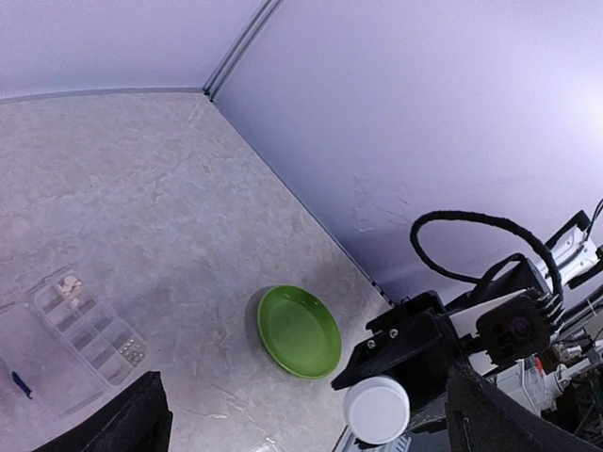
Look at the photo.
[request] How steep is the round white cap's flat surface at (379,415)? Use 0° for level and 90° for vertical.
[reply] 52°.
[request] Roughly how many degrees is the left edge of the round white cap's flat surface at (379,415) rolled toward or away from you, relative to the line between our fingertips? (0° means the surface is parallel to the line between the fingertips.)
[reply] 7° away.
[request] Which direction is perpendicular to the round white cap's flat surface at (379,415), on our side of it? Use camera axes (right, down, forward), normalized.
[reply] (-0.15, -0.38, -0.91)
